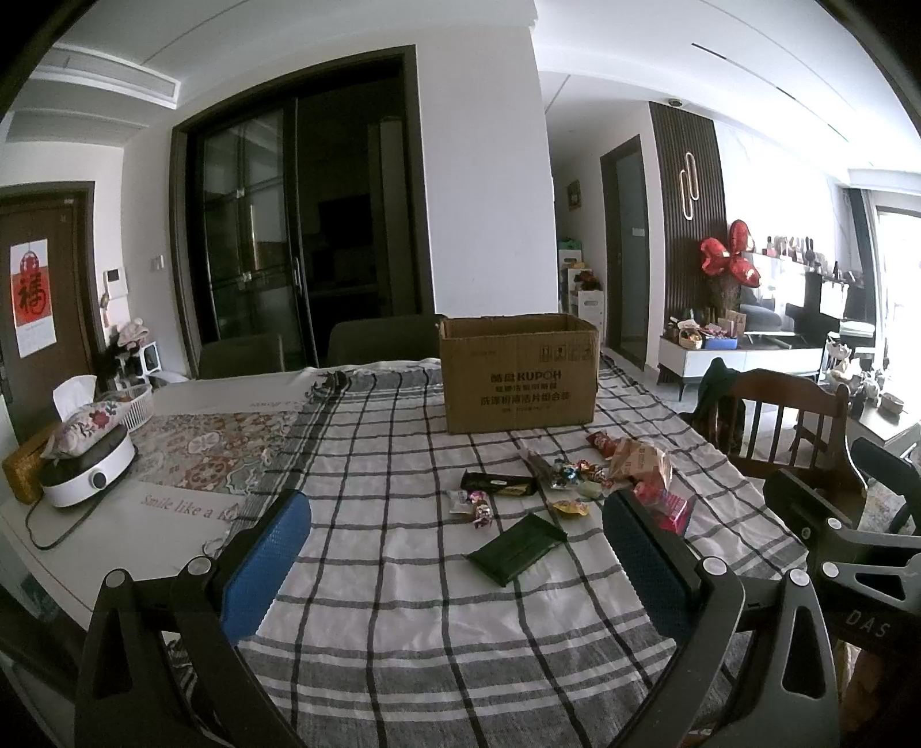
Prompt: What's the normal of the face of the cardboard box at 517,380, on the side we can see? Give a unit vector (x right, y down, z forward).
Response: [0.02, 0.36, -0.93]

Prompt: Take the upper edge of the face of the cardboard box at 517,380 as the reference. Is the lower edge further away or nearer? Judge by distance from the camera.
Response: further away

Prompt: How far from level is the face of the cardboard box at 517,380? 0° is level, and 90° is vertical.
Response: 88°

